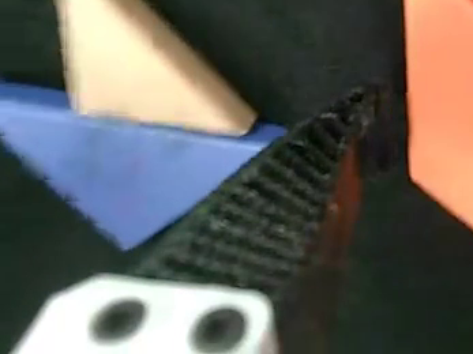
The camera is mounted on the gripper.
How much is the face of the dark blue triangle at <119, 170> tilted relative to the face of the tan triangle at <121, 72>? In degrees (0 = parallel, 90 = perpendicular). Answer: 1 degree.
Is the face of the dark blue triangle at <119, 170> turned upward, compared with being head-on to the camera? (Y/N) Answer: N
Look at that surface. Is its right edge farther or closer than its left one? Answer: Closer.
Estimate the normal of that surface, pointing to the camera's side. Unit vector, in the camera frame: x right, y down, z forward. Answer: [-0.32, 0.62, -0.72]
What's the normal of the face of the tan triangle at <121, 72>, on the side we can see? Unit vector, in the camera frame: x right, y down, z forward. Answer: [-0.32, 0.63, -0.71]
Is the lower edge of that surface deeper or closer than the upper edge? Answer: Deeper.
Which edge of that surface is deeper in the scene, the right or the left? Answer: The left edge.
